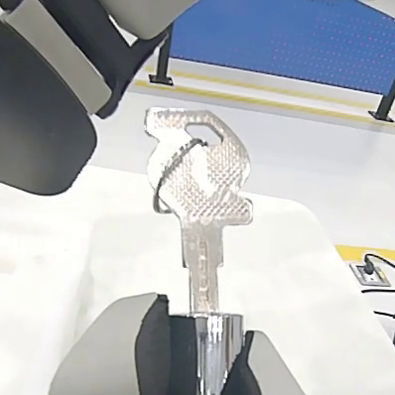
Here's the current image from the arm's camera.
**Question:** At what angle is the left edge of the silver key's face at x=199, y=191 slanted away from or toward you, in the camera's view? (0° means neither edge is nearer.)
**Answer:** Away from me by 1 degree.

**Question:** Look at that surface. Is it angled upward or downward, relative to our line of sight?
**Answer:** Upward.

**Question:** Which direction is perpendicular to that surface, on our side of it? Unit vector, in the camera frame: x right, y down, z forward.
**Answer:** [-0.02, -0.29, -0.96]

